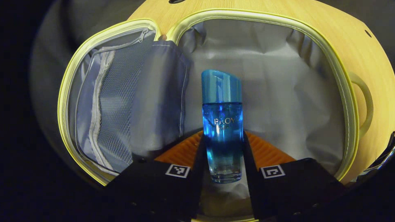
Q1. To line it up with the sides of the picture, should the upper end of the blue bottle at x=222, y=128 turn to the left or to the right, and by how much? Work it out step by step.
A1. Ends: upper x=220, y=69; lower x=225, y=185
Result: turn it 3 degrees to the right

